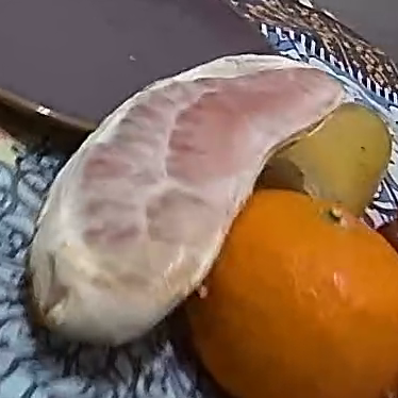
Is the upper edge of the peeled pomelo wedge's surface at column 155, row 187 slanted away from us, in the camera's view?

yep

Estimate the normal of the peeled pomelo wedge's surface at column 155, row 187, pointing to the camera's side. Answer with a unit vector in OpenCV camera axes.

[0.03, -0.70, -0.72]

